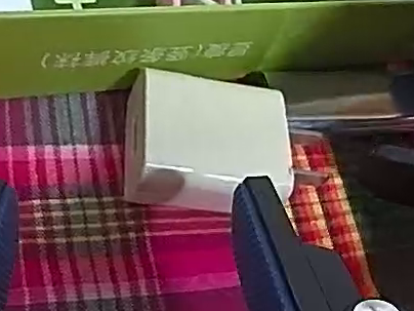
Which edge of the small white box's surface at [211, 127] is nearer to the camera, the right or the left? Left
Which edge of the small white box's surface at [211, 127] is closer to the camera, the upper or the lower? Lower
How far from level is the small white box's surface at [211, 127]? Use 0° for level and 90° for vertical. 1 deg
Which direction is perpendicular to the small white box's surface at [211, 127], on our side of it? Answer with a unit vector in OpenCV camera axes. x=0.37, y=-0.45, z=-0.81
